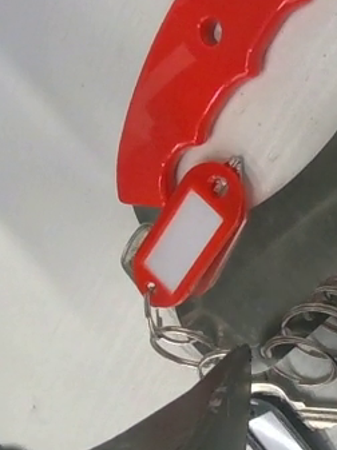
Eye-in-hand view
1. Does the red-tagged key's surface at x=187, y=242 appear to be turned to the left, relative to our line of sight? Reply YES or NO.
YES
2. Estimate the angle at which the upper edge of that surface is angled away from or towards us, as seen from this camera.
towards us by 10°
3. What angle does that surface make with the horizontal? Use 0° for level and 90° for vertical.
9°
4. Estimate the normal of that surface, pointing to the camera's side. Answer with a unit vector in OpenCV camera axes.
[-0.54, 0.11, -0.83]
